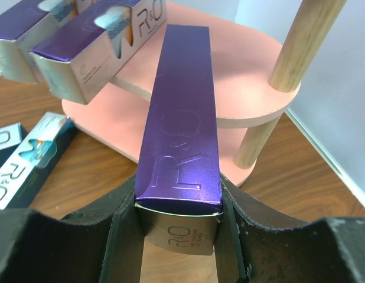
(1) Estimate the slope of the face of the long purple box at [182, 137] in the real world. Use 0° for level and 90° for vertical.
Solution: 4°.
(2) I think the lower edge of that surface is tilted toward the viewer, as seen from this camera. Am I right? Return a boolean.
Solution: True
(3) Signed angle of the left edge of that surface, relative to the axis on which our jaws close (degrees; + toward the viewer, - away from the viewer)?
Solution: 1
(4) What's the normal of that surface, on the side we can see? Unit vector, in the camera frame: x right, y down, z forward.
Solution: [0.03, -0.64, -0.76]
